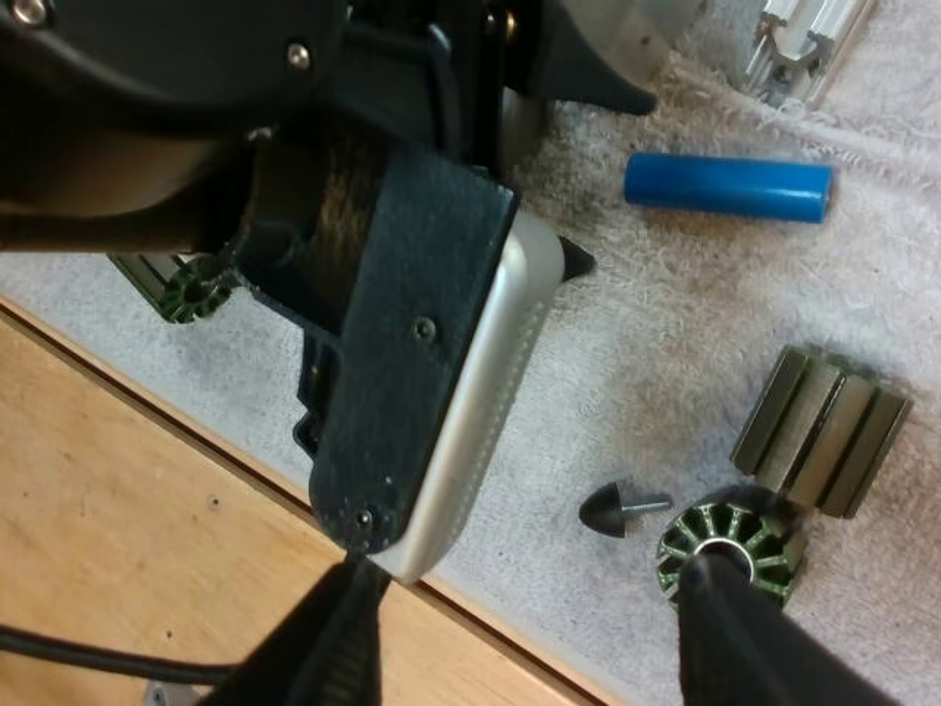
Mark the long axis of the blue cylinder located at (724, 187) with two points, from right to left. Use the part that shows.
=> (829, 198) and (625, 176)
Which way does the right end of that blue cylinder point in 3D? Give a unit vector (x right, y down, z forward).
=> (0.89, 0.19, -0.42)
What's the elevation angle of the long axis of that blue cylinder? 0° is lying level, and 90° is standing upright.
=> 1 degree.
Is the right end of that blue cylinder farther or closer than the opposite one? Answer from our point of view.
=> Closer.
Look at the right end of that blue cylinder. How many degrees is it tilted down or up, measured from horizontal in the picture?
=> 6 degrees down.
